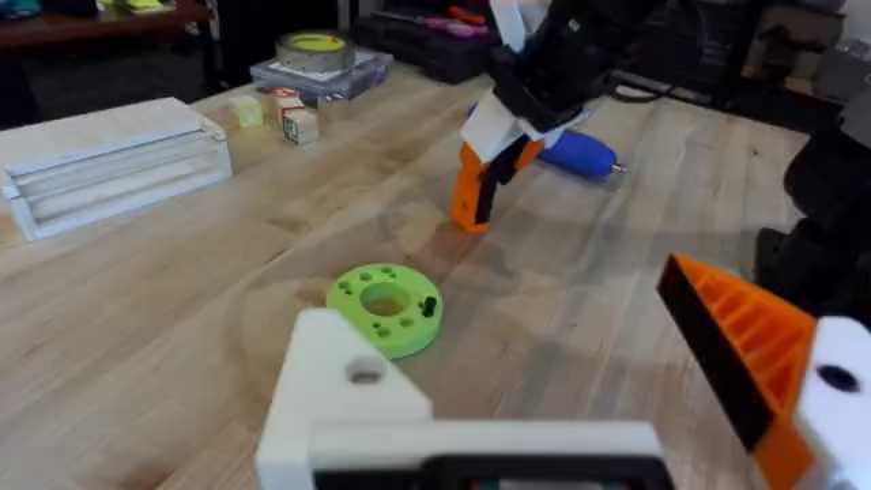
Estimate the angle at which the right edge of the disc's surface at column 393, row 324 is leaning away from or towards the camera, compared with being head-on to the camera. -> 5 deg away.
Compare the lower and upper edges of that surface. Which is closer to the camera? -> Lower.
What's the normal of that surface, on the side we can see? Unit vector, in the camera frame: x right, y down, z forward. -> x=0.12, y=-0.79, z=-0.60
